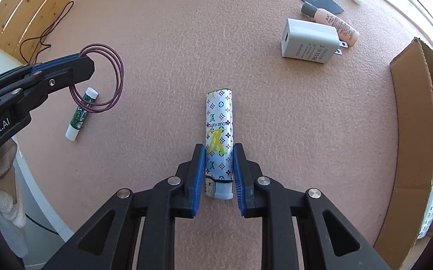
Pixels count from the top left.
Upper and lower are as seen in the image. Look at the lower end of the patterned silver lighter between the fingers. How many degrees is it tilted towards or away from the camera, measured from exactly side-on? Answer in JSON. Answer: {"direction": "towards", "degrees": 3}
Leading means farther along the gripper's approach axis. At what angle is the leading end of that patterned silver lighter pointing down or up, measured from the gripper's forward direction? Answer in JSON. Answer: {"direction": "up", "degrees": 60}
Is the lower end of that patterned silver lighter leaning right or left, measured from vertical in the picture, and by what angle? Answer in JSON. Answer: {"direction": "none", "degrees": 0}
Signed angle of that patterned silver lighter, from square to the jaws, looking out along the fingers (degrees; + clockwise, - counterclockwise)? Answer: 0
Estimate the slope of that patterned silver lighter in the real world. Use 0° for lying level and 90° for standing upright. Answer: 0°.
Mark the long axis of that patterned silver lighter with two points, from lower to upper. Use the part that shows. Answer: [219, 200] and [219, 88]
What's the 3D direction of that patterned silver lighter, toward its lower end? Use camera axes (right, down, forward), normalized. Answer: (0.00, 1.00, -0.10)
